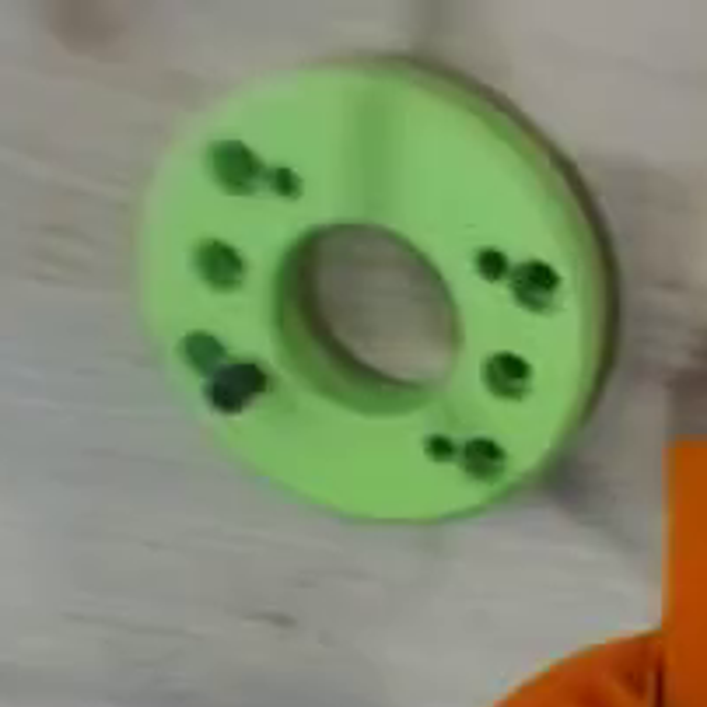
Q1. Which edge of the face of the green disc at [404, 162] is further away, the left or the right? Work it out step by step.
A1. Normal (right, down, forward): x=-0.31, y=0.34, z=-0.89
Result: Left

